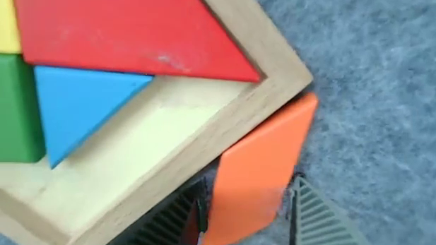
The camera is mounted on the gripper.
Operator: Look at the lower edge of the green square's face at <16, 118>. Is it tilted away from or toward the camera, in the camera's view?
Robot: away
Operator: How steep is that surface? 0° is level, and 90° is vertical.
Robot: 1 deg
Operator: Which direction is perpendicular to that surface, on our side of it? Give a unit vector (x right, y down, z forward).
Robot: (-0.05, 0.37, -0.93)
